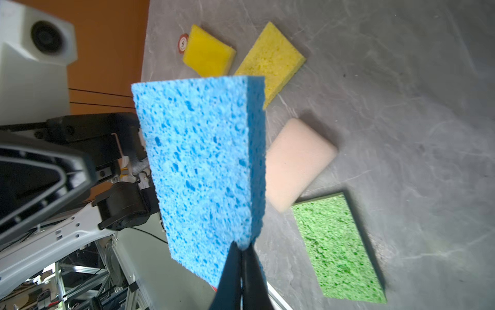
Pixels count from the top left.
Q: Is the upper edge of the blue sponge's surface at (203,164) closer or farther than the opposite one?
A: closer
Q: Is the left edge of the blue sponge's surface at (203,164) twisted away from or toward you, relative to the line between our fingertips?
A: away from me
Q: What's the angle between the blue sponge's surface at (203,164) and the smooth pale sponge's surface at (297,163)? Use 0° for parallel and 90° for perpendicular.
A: 15 degrees
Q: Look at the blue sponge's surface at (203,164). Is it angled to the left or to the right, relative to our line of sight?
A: to the left
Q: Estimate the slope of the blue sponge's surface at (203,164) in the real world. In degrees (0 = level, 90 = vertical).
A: 14 degrees
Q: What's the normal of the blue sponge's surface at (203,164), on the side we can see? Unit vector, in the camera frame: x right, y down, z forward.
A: (-0.46, 0.33, -0.83)
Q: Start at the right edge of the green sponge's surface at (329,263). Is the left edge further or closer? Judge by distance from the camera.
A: further
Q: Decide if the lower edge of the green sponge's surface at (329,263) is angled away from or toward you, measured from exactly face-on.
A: away from me
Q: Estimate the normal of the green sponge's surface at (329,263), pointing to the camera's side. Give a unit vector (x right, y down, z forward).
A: (-0.60, 0.11, -0.79)
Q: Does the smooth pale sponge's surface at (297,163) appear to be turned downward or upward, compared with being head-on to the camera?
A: downward
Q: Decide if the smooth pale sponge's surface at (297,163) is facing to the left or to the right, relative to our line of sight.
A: to the left
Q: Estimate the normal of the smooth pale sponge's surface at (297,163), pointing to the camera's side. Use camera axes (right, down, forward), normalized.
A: (-0.59, 0.10, -0.80)
